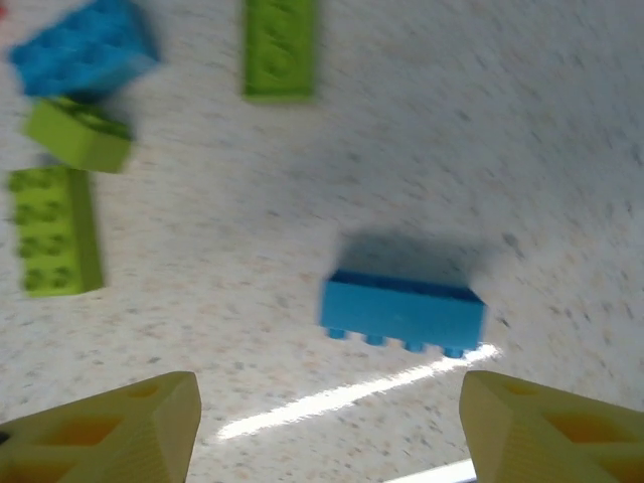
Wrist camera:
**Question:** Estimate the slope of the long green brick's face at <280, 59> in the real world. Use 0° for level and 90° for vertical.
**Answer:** 4°

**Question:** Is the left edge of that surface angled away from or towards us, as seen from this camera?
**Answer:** away from us

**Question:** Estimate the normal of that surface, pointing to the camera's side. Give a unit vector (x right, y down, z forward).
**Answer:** (-0.24, 0.08, -0.97)

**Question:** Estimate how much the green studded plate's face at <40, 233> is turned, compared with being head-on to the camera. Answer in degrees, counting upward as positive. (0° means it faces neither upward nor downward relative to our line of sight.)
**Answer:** -5

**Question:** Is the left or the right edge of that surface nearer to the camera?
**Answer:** the right edge

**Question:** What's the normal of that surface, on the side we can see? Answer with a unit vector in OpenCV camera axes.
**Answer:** (-0.15, 0.07, -0.99)

